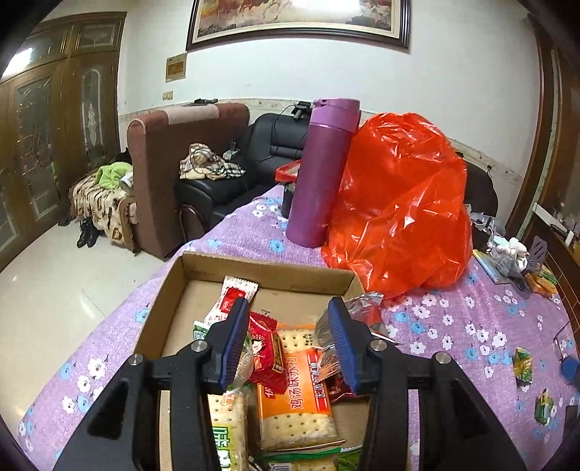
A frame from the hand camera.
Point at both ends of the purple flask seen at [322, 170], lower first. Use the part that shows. [300, 245] and [342, 95]
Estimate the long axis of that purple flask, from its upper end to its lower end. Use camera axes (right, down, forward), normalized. x=-0.23, y=0.87, z=0.43
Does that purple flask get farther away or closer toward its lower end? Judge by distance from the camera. Farther away
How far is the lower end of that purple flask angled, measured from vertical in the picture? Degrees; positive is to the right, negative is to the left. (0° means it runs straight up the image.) -16
